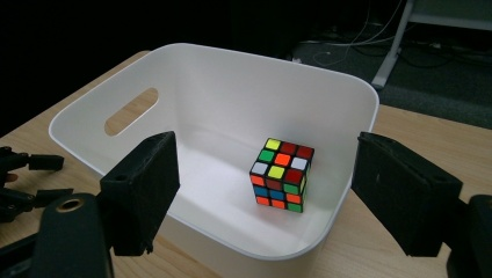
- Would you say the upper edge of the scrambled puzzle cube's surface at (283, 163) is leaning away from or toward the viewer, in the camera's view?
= Away from the viewer
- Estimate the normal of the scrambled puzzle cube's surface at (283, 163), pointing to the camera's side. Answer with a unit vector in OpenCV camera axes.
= [-0.16, -0.69, -0.70]
